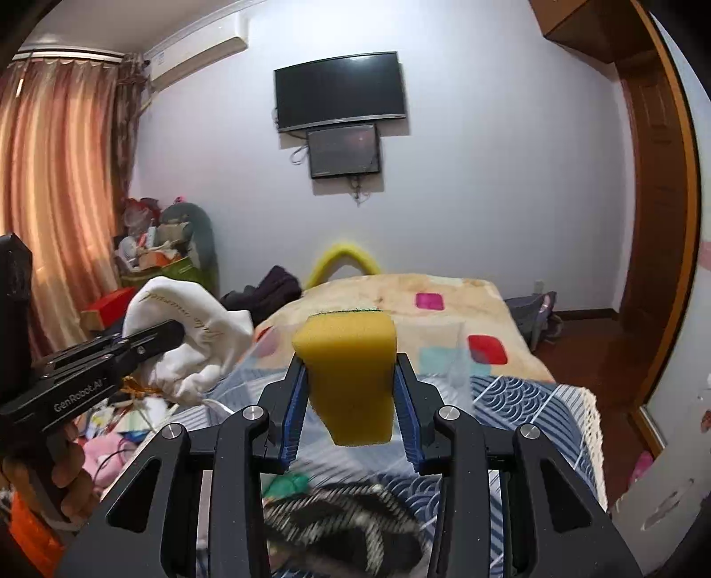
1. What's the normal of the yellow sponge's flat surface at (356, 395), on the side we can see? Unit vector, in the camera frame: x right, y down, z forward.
[0.04, 0.44, -0.89]
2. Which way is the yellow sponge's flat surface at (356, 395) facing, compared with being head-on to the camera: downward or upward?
Down
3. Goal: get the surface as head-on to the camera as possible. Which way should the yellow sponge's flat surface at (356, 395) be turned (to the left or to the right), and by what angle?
Turn it 3 degrees left
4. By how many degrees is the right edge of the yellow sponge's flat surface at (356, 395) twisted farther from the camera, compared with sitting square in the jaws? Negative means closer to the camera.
1
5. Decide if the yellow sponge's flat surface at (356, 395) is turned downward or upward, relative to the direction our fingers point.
Down
